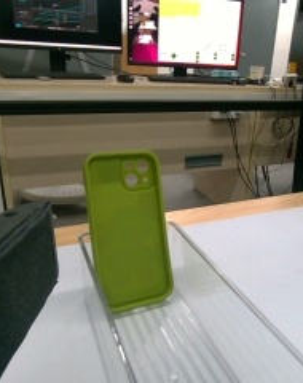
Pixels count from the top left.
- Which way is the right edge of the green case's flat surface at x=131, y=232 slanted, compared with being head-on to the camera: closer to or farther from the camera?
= farther
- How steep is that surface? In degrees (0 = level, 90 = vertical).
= 66 degrees
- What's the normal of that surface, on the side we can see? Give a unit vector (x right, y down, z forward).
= [0.31, -0.07, -0.95]
